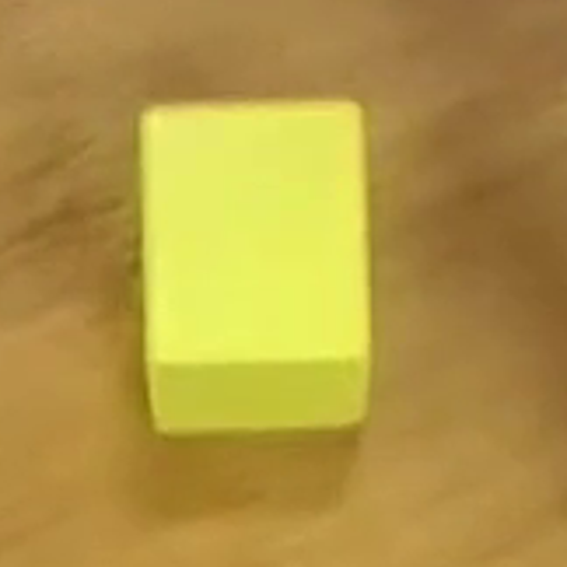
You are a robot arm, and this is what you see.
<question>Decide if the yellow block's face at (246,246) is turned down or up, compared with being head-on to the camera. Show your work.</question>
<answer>Normal (right, down, forward): (0.16, -0.36, -0.92)
Result: up</answer>
